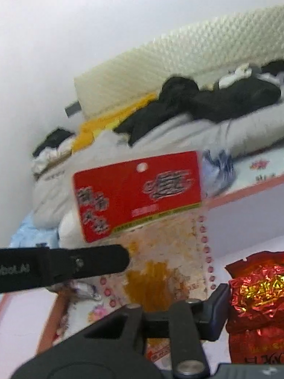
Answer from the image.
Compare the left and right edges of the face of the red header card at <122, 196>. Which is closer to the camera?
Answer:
the left edge
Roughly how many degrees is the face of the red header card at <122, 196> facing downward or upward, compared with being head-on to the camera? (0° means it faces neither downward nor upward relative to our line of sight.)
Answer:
0°
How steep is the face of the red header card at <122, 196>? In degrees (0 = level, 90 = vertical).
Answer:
75°
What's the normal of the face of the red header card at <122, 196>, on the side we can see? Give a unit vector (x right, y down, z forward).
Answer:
x=0.30, y=-0.03, z=-0.95
